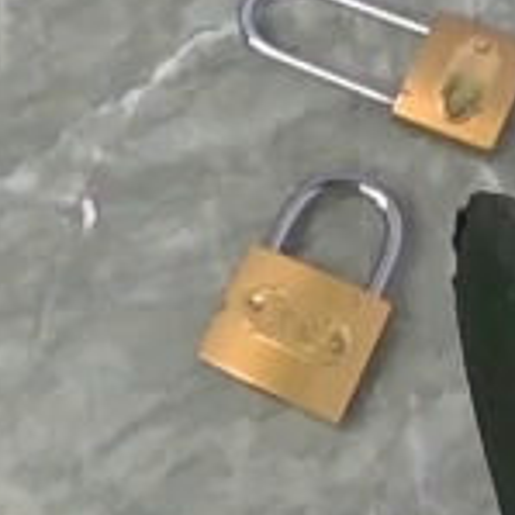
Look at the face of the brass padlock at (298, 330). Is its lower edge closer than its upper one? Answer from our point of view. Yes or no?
yes
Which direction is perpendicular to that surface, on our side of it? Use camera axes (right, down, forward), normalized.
[-0.11, -0.26, -0.96]
